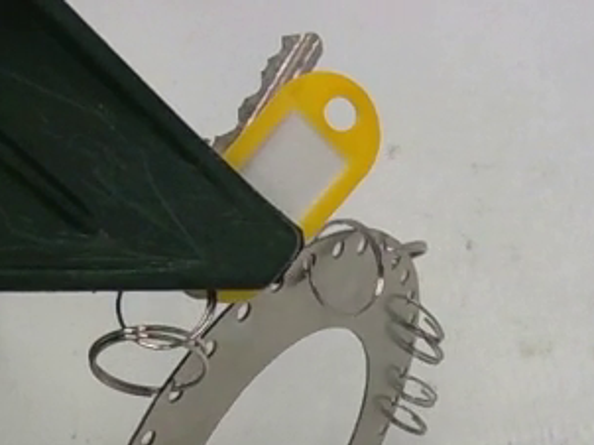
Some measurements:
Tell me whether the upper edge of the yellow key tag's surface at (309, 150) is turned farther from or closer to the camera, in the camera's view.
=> farther
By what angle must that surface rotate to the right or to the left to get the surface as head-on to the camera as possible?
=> turn it left by 12 degrees
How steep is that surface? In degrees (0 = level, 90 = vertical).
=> 38 degrees
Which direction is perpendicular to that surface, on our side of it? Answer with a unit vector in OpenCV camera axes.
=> x=0.18, y=-0.14, z=-0.97
